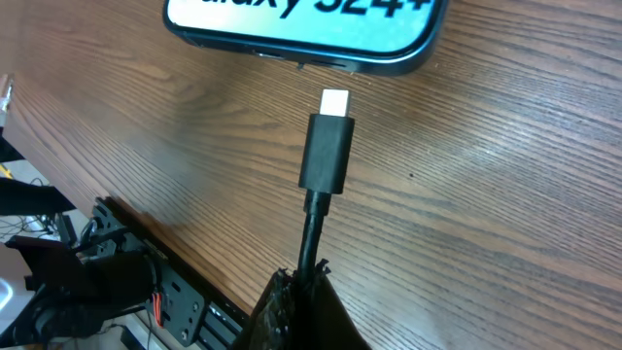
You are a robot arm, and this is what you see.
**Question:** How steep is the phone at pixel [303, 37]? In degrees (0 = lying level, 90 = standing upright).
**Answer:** 5°.

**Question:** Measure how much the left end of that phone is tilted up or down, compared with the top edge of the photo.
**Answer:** Up by 5°.

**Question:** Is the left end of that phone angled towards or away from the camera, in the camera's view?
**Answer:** Away from the camera.

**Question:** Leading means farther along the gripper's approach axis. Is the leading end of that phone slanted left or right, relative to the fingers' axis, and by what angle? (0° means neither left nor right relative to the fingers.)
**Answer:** Left by 64°.

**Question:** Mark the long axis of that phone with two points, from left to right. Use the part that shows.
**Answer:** [164, 25] and [438, 49]

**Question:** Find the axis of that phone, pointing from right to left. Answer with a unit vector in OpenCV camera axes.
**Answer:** x=-0.89, y=-0.25, z=0.37

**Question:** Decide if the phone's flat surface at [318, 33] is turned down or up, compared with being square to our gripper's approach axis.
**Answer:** Up.

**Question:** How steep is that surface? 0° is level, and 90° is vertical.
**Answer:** 9°.

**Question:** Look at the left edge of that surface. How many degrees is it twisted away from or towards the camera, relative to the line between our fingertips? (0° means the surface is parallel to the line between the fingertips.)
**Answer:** Away from the camera by 21°.

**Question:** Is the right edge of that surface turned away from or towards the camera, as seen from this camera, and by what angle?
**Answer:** Towards the camera by 23°.

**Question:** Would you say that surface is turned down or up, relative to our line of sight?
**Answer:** Up.

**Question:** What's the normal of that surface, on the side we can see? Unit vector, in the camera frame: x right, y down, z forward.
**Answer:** x=-0.36, y=-0.10, z=-0.93

